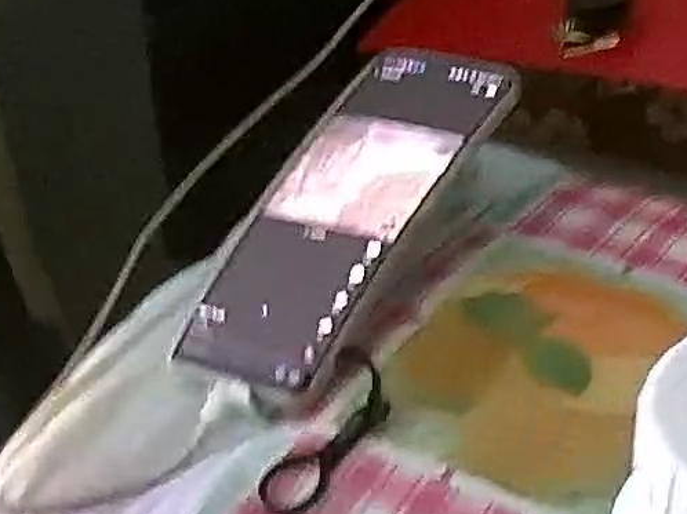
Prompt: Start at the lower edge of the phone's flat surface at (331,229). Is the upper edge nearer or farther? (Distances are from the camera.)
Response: Farther

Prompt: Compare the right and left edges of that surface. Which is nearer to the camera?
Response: The right edge

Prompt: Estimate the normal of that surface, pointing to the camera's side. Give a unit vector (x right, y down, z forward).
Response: (-0.33, -0.55, -0.76)

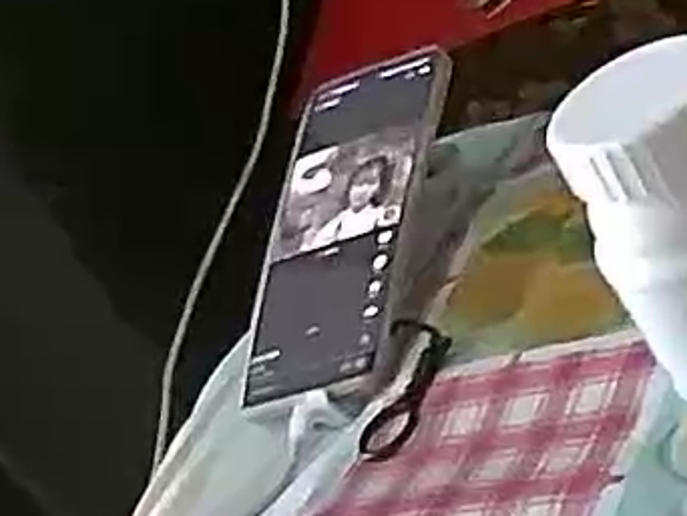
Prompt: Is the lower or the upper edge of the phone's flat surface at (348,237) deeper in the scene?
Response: The upper edge

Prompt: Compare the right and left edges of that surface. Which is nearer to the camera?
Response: The right edge

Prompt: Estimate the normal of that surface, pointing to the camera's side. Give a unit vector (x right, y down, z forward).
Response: (-0.59, -0.48, -0.65)

